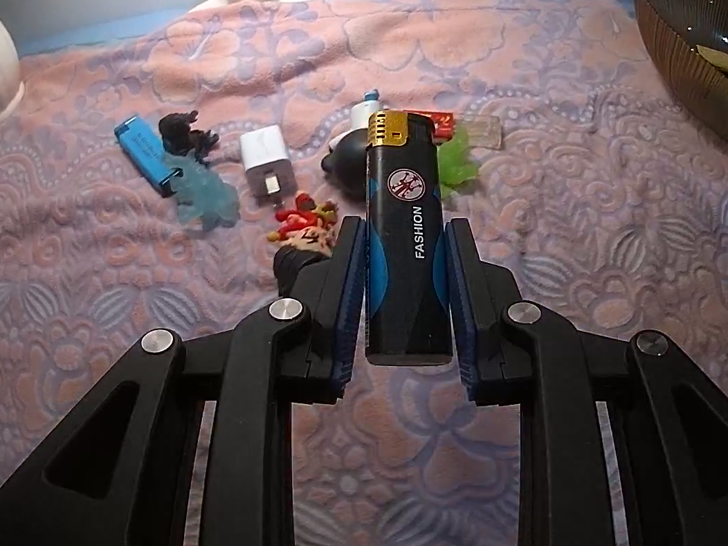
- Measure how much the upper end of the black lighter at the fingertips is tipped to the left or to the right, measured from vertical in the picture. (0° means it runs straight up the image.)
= left by 1 deg
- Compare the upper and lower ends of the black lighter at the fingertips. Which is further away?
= upper
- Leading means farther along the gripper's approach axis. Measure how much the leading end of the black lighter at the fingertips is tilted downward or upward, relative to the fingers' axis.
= up by 41 deg
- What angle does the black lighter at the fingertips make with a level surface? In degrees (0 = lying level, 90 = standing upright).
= 12 deg
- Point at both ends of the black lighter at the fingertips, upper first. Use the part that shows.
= [401, 109] and [407, 366]
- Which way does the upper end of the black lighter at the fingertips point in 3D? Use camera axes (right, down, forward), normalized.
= x=0.01, y=-0.97, z=0.23
